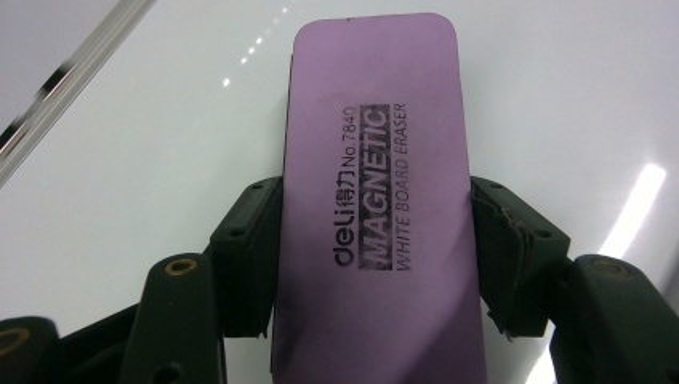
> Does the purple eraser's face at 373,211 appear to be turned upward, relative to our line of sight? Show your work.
Normal (right, down, forward): [-0.09, -0.28, -0.96]
Result: Yep
